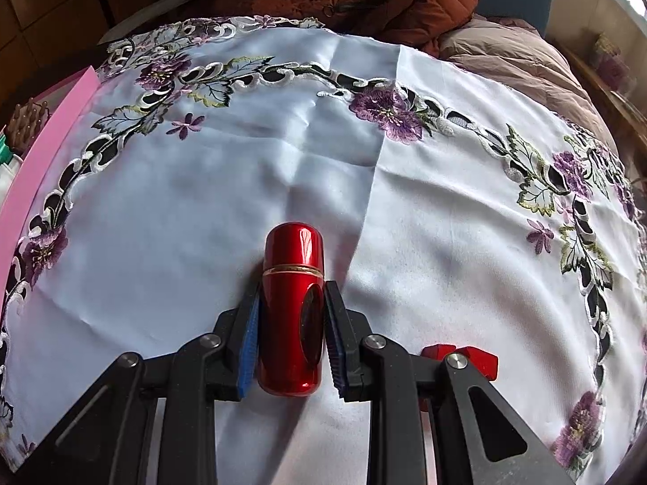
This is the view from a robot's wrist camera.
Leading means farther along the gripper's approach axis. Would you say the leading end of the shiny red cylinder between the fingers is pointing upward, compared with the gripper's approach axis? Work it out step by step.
Ends: upper [295, 222]; lower [286, 396]
Axis, lower to upper (right, down, forward): x=0.01, y=-0.95, z=0.32
Fingers: x=-0.11, y=-0.34, z=0.93
Result: Yep.
